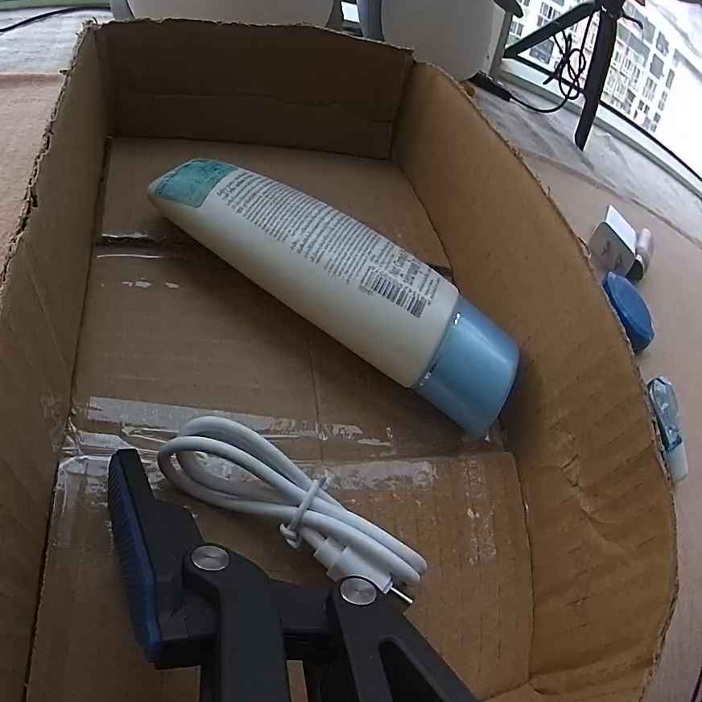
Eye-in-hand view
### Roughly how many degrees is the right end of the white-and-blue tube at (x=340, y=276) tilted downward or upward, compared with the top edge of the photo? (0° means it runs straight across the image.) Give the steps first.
Ends: right (x=502, y=410); left (x=160, y=163)
Result: 36° down

